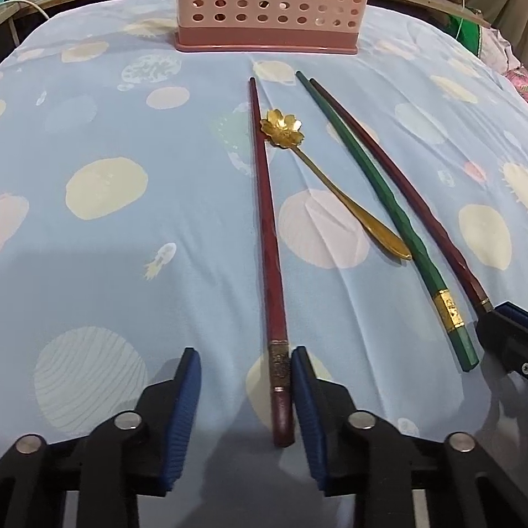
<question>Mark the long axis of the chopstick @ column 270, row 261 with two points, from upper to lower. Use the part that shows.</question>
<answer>column 250, row 77 and column 284, row 446</answer>
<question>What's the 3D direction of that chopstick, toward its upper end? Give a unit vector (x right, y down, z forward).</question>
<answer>[-0.07, -0.85, 0.52]</answer>
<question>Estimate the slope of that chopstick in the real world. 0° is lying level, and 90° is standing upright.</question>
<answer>1 degree</answer>
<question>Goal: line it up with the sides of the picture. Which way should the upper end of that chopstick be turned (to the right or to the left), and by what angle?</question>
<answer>turn it 5 degrees right</answer>
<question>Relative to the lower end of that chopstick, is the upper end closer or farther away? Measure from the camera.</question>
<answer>farther away</answer>
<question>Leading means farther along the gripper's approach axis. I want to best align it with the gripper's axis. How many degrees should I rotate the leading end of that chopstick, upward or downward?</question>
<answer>turn it 44 degrees down</answer>
